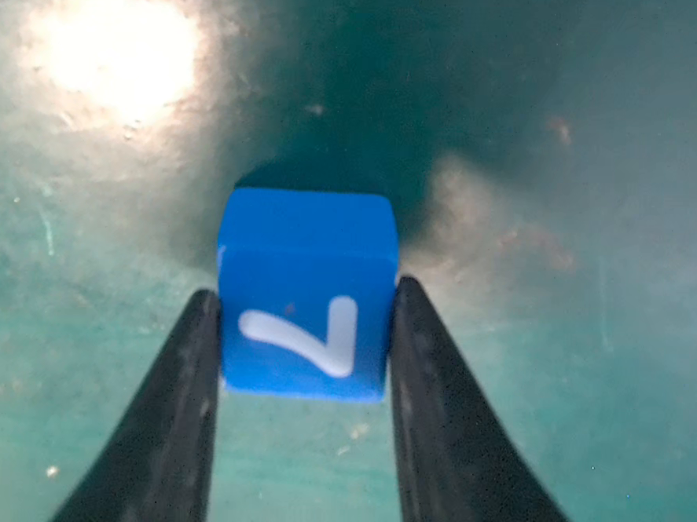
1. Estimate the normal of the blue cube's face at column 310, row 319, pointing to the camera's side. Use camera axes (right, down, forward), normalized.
(0.08, 0.54, -0.84)
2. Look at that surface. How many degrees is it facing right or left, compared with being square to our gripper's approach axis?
left by 2 degrees
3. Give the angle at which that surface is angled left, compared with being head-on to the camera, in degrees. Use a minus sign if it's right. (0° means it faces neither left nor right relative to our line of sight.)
-1
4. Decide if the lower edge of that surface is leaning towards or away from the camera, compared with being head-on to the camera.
away
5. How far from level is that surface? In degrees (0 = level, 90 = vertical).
9 degrees
